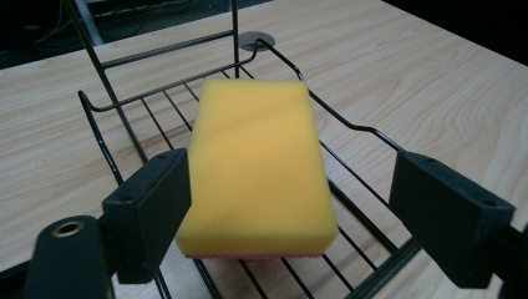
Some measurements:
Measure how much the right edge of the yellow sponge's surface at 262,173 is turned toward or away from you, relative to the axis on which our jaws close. Away by 2 degrees.
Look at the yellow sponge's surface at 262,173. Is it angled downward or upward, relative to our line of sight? Up.
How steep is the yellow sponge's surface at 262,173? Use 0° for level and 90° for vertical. 1 degree.
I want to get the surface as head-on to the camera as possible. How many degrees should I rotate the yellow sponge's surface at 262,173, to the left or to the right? Turn it left by 2 degrees.
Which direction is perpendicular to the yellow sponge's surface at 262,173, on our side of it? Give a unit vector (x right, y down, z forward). [0.03, -0.64, -0.77]
